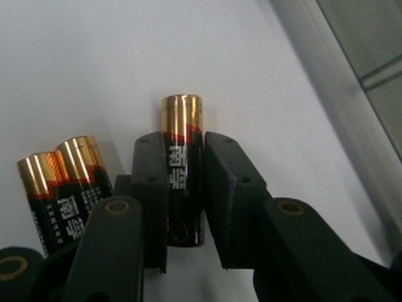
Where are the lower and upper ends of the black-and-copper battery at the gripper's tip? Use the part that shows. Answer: x=186, y=246 and x=181, y=95
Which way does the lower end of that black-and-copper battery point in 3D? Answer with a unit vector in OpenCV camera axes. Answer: [0.04, 1.00, -0.05]
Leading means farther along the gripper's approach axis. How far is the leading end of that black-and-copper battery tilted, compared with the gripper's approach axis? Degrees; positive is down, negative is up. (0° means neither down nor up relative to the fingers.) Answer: -68
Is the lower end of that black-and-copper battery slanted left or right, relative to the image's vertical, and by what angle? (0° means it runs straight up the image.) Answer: 2 deg right
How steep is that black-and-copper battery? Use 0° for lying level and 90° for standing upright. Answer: 4 deg
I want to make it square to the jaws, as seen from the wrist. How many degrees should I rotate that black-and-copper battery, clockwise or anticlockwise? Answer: Turn it 2 deg clockwise
